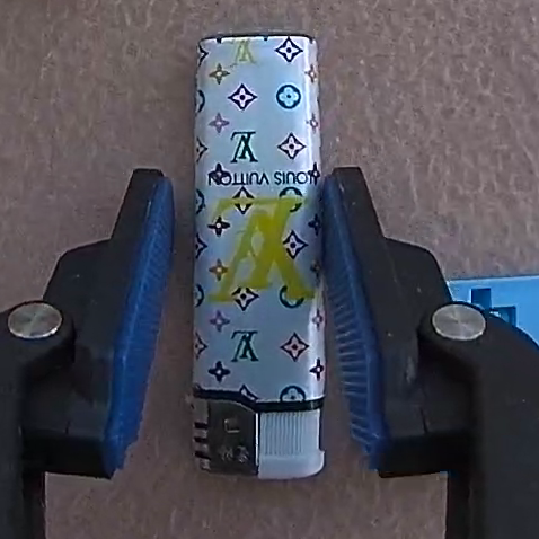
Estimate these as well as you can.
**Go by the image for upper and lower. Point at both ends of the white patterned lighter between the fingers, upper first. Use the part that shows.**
261,34 and 256,478

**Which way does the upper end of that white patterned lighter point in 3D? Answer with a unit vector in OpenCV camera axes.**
(0.01, -1.00, 0.03)

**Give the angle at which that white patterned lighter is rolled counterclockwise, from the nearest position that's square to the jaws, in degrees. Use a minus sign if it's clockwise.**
-1

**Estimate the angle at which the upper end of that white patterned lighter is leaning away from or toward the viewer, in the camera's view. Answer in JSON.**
{"direction": "away", "degrees": 3}

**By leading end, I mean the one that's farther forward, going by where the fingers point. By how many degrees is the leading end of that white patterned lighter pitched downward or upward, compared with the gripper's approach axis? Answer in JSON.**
{"direction": "up", "degrees": 52}

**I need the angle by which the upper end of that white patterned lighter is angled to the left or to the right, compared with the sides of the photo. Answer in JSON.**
{"direction": "right", "degrees": 1}

